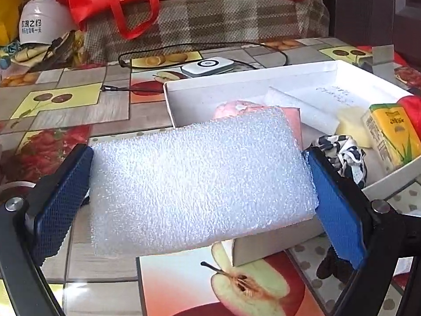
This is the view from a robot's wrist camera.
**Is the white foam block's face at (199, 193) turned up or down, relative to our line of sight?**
Up

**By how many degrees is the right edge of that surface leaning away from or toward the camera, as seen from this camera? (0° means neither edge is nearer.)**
Toward by 4 degrees

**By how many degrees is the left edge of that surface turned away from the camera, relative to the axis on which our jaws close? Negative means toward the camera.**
5

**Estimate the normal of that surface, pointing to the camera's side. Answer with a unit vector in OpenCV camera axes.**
[-0.03, -0.33, -0.94]

